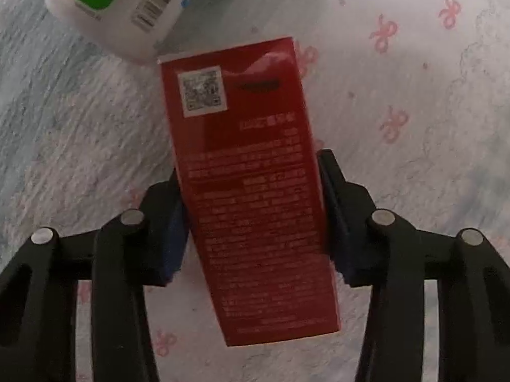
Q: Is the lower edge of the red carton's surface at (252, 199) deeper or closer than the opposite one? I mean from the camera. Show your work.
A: Normal (right, down, forward): (-0.03, 0.29, -0.96)
Result: Deeper.
